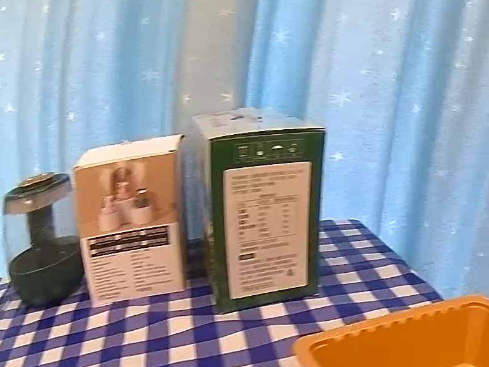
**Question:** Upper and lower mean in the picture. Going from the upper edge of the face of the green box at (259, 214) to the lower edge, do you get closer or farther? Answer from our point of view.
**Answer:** farther

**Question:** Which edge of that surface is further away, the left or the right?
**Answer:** right

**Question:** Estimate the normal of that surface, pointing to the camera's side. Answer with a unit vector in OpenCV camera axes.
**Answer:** [0.16, 0.23, -0.96]

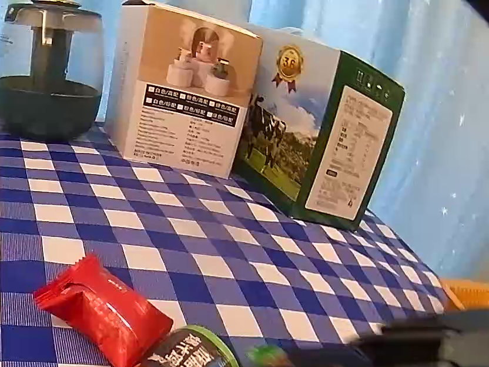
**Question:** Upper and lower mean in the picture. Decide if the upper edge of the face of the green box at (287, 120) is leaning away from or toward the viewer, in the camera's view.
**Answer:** away

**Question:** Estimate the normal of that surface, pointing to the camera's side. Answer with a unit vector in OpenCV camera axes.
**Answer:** [-0.78, -0.09, -0.62]

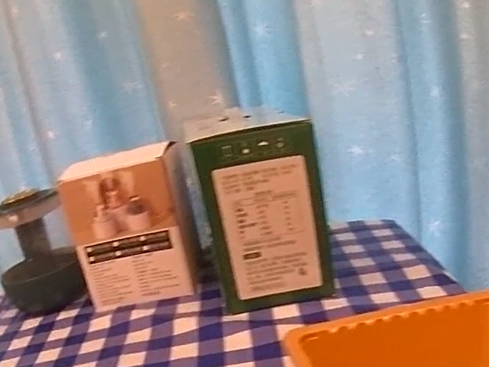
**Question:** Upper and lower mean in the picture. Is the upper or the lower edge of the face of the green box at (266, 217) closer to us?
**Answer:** upper

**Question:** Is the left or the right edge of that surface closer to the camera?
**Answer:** left

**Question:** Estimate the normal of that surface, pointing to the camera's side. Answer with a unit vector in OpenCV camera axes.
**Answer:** [0.10, 0.19, -0.98]

